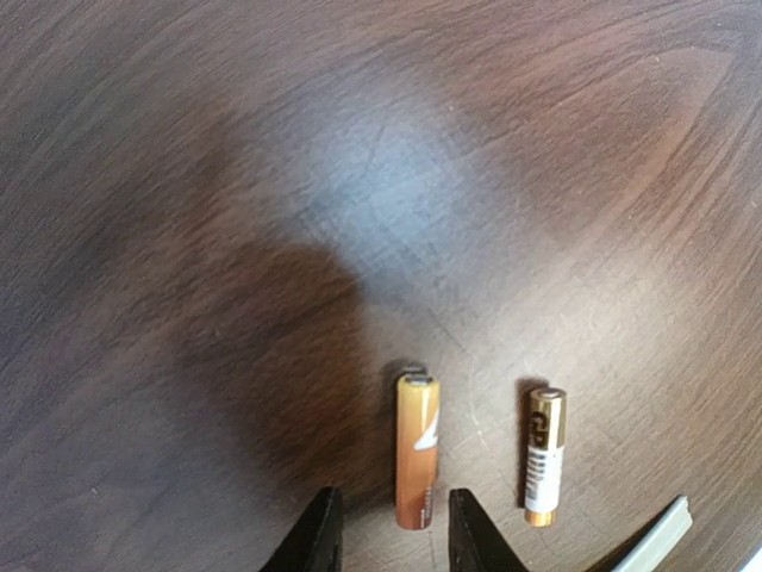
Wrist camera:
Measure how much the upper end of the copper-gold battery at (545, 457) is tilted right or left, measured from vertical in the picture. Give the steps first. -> Ends: upper (550, 389); lower (538, 526)
Result: 5° right
